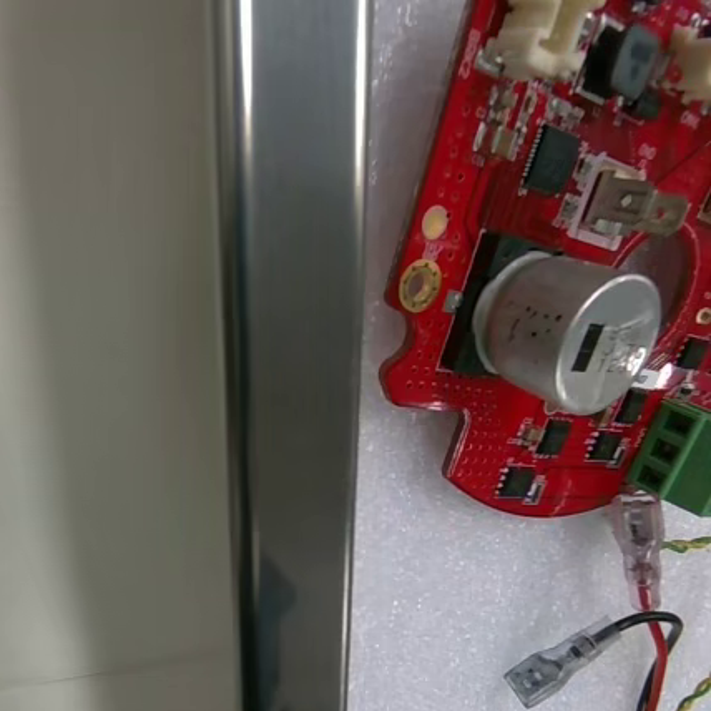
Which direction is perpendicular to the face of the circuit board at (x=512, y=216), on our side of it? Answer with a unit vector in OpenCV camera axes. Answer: (0.45, 0.16, -0.88)
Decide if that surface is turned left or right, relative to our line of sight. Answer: right
